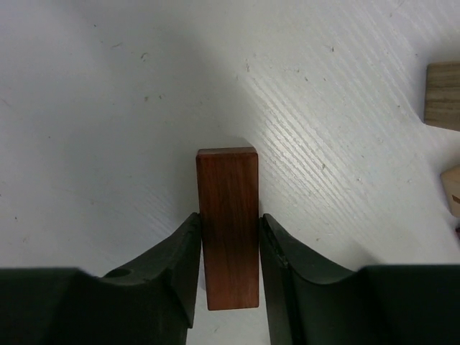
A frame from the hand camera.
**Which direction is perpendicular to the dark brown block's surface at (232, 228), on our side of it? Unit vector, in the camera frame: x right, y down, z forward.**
x=0.05, y=0.29, z=-0.96

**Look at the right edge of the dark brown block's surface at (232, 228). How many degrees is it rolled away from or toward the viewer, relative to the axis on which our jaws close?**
3° away.

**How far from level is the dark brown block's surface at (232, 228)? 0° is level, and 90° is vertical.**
1°.

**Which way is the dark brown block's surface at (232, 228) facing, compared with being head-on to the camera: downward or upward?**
Down.

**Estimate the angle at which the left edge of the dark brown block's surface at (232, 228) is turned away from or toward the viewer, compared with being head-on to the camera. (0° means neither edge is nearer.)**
4° toward.

